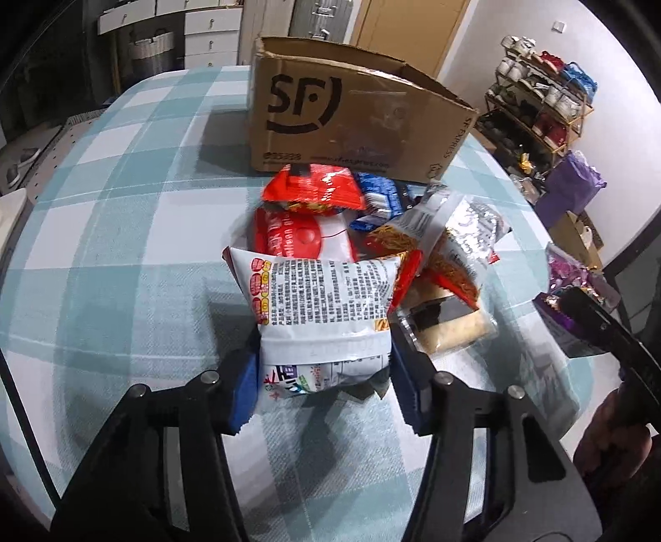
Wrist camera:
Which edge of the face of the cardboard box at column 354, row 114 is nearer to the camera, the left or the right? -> the left edge
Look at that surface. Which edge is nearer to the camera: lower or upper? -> the upper edge
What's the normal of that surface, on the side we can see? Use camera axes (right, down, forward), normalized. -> [0.19, 0.85, -0.49]
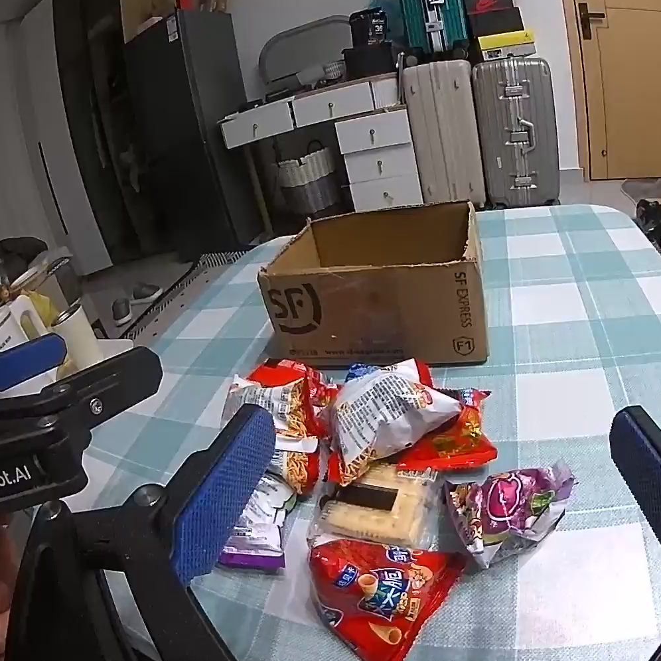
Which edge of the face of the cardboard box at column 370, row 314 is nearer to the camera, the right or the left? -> the right edge
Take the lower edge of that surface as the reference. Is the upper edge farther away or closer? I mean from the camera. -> closer
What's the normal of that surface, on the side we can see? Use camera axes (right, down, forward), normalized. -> [-0.34, 0.58, -0.75]
